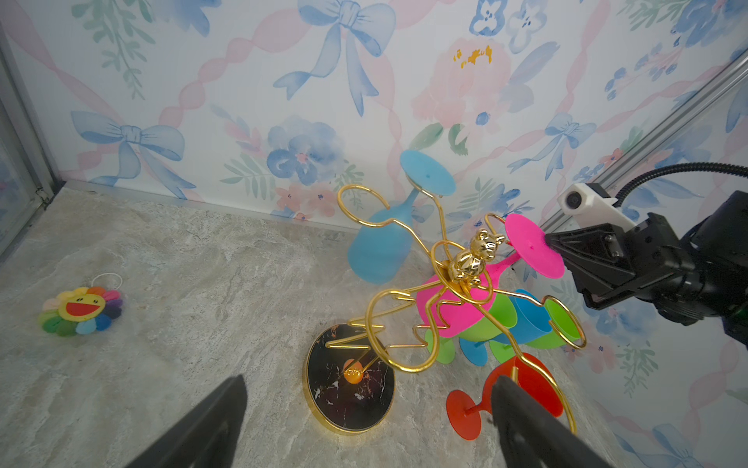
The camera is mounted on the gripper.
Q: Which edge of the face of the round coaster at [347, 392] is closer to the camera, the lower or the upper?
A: lower
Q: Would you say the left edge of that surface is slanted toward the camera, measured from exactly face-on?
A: yes
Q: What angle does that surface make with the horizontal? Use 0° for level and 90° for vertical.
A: 0°
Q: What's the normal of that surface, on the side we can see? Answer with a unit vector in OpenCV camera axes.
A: x=0.44, y=-0.65, z=-0.62
